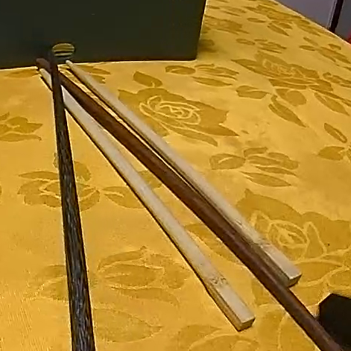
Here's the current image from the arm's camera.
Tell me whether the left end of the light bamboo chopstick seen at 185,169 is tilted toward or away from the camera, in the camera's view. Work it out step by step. Ends: left 66,63; right 295,284
Axis, right to left (right, down, forward): (-0.57, -0.56, 0.60)
Result: away
